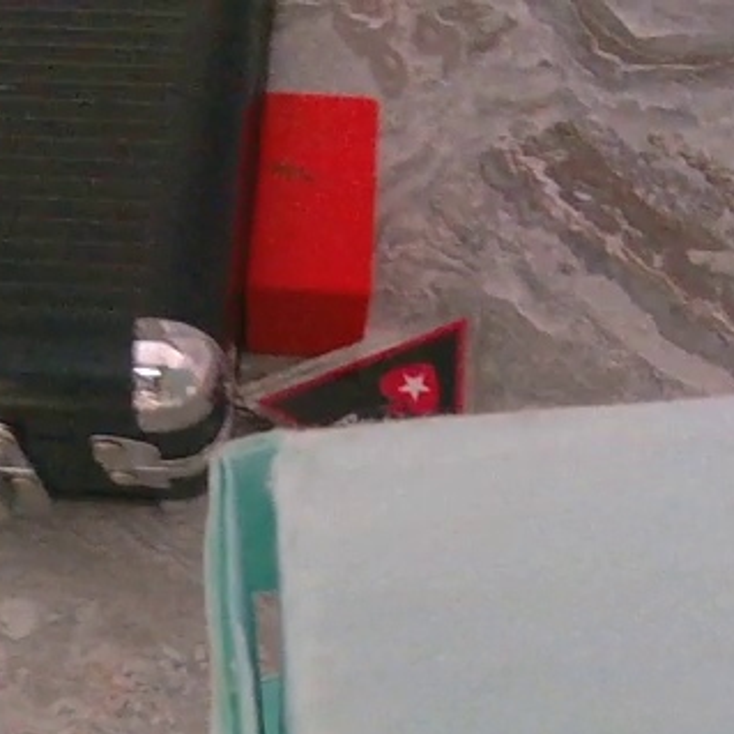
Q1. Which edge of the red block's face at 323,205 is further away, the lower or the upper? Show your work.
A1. Normal (right, down, forward): x=0.13, y=-0.51, z=-0.85
Result: the upper edge

